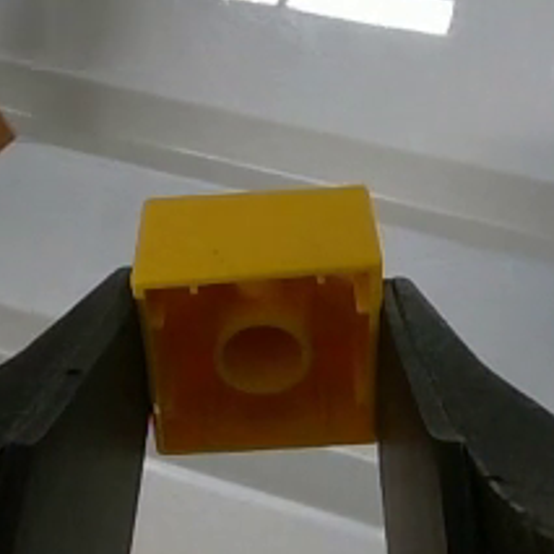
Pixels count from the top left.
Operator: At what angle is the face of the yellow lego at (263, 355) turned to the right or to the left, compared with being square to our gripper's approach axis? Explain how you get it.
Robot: Normal (right, down, forward): (0.02, 0.55, -0.84)
Fingers: (0.02, -0.83, 0.56)
Result: to the right by 3°
